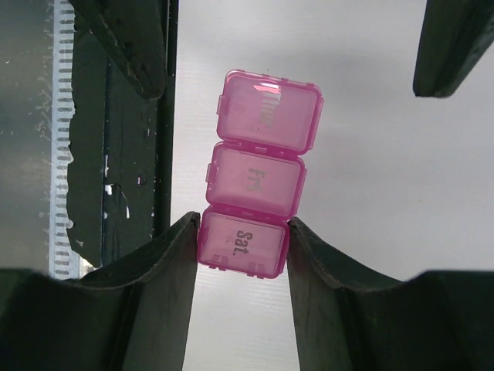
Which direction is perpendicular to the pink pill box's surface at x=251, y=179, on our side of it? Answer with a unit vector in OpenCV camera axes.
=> x=-0.09, y=0.23, z=-0.97
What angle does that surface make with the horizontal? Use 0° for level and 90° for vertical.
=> 12 degrees
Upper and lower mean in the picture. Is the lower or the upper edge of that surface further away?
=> Lower
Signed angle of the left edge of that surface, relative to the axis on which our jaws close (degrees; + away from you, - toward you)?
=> 5
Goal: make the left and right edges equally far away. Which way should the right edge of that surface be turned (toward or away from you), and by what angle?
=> Turn it 5 degrees away from me
